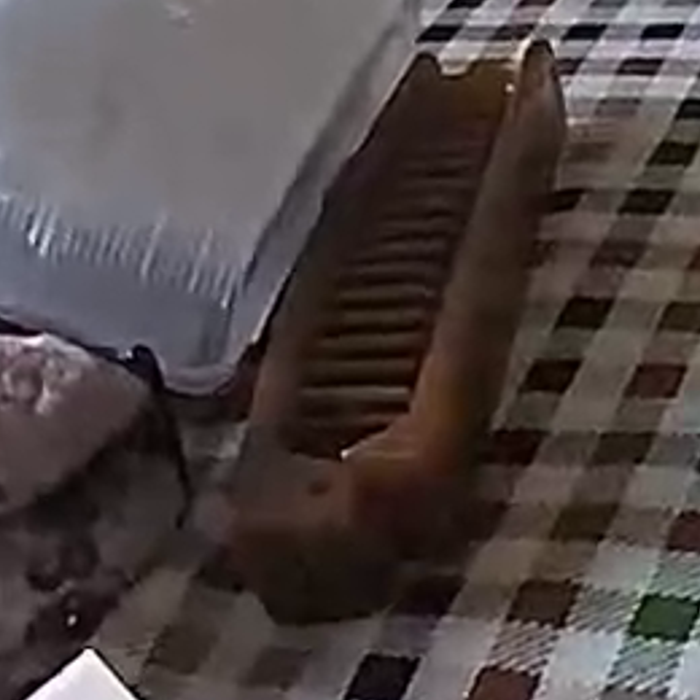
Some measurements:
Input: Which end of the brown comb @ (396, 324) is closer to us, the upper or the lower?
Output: The lower end
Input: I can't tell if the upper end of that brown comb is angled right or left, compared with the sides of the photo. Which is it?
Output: Right
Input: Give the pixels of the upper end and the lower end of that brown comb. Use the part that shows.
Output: (500, 25) and (308, 627)
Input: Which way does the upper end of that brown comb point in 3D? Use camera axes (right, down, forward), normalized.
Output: [0.22, -0.62, 0.75]
